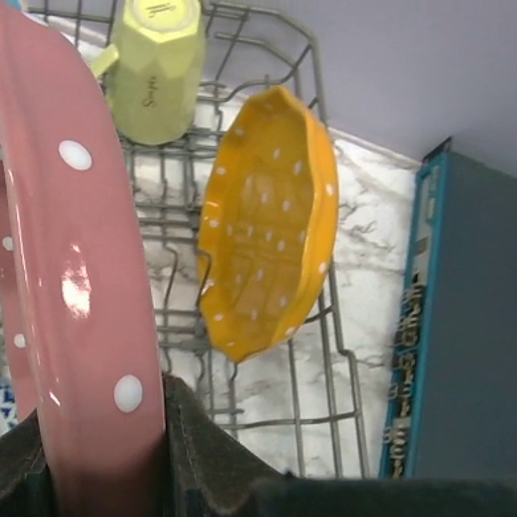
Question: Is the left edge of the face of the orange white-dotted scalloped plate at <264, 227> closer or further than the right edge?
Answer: Further

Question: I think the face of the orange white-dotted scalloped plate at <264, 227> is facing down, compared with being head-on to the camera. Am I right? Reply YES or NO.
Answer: NO

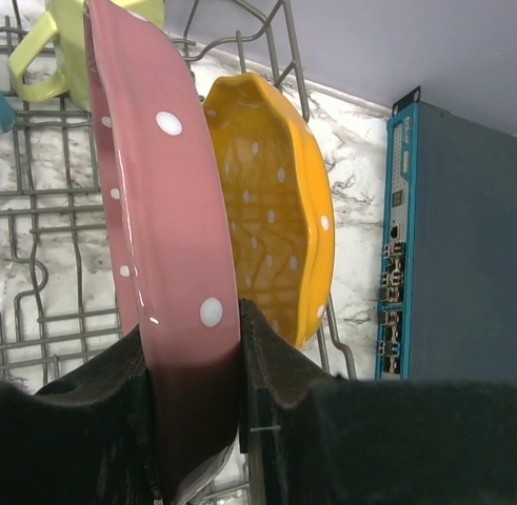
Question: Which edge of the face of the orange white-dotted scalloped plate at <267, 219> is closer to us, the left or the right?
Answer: The right edge

